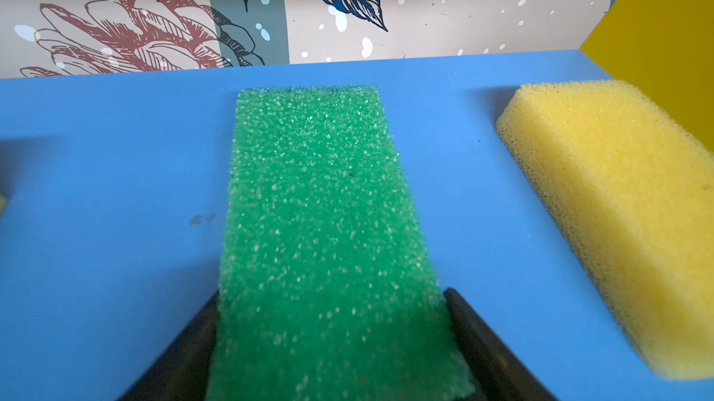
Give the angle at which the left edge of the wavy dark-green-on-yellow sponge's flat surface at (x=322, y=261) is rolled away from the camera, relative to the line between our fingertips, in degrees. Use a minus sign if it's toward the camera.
-4

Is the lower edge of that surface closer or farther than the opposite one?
Closer

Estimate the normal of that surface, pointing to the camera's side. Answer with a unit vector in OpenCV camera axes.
[0.14, -0.52, -0.84]

